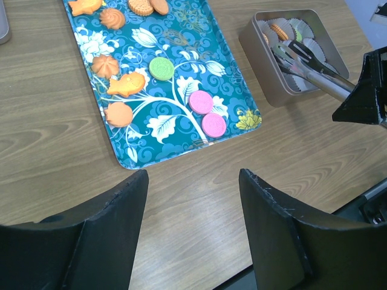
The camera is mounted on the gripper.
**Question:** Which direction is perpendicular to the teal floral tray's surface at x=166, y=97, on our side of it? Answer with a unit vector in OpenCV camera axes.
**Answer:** [0.31, -0.29, -0.90]

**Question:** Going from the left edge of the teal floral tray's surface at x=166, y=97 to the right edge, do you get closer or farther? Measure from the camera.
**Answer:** farther

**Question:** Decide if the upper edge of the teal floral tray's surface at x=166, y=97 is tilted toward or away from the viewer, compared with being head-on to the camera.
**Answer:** away

